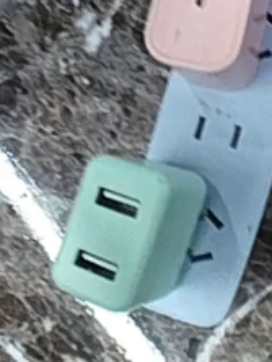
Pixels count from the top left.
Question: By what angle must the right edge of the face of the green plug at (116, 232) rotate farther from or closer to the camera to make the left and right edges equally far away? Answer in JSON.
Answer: {"turn": "farther", "degrees": 23}

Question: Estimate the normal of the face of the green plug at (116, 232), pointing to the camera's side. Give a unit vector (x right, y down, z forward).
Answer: x=-0.36, y=-0.03, z=-0.93

